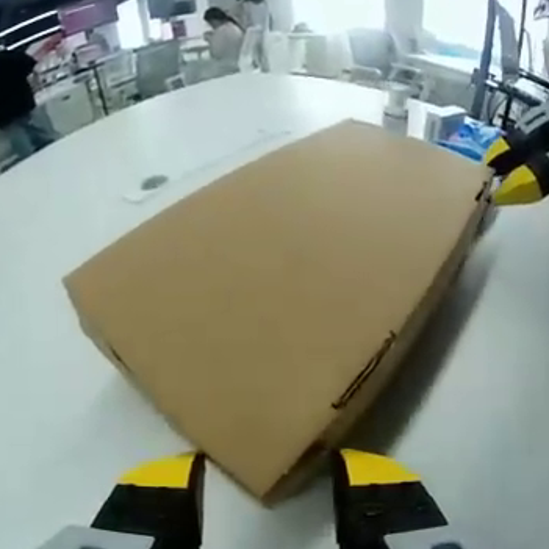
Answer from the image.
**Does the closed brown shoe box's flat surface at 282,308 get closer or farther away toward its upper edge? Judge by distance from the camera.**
Farther away

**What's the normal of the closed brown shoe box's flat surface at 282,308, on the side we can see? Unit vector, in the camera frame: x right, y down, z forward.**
x=-0.03, y=-0.70, z=-0.72

